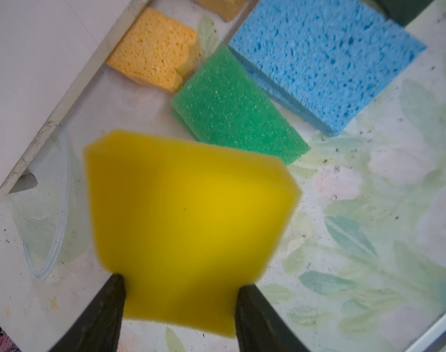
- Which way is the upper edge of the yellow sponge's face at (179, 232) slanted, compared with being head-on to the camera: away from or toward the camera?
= toward
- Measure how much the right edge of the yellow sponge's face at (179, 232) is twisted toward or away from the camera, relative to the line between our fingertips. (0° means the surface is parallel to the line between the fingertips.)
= 7 degrees toward
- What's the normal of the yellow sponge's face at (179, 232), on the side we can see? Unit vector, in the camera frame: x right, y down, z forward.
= (0.08, 0.44, -0.90)
